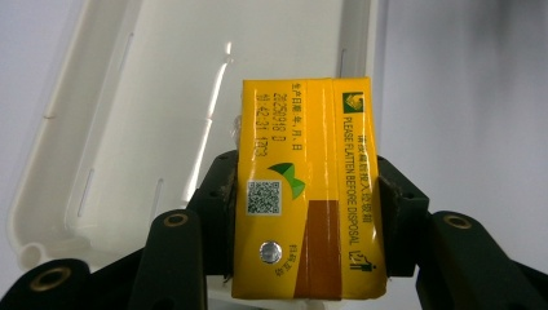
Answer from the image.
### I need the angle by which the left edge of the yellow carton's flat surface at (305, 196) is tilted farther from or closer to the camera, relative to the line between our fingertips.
2 degrees farther from the camera.

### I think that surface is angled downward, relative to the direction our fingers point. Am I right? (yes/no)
No.

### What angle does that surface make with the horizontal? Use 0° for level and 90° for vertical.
3 degrees.

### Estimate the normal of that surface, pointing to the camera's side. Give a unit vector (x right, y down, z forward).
(-0.03, -0.25, -0.97)

